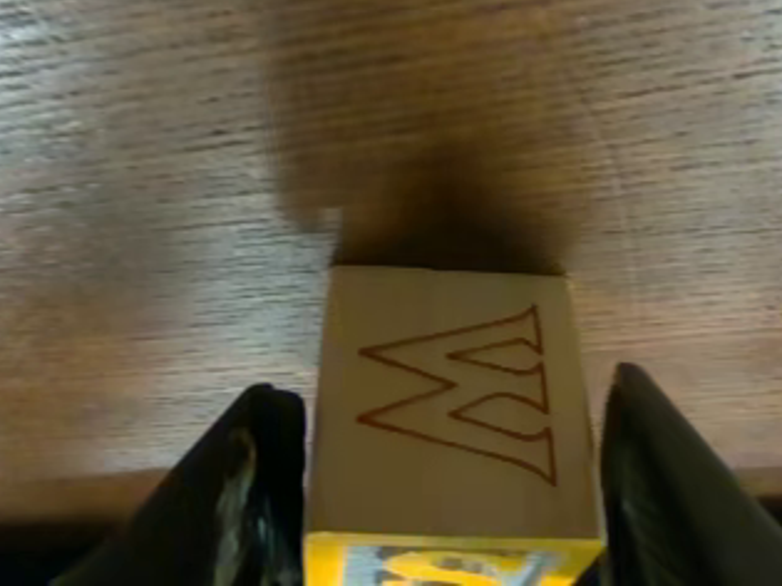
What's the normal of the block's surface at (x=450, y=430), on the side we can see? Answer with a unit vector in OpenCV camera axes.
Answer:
(0.04, -0.52, -0.85)
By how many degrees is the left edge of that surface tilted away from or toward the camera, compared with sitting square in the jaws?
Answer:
Toward by 4°.
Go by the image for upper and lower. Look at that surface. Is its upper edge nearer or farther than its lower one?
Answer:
Farther.
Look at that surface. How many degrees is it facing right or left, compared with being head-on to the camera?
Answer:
Right by 6°.
